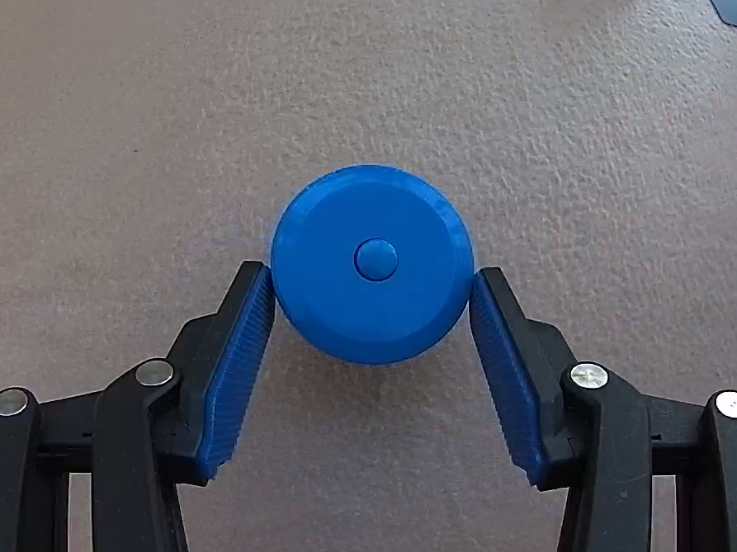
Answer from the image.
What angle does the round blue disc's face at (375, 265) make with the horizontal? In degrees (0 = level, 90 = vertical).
4°.
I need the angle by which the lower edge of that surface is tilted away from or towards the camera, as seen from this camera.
8° towards.
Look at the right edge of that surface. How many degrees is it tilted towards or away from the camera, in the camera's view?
6° away.
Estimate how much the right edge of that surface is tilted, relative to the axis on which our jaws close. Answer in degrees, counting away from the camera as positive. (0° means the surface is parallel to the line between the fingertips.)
5
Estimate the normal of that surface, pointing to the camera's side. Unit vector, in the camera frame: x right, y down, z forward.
(0.09, -0.12, -0.99)
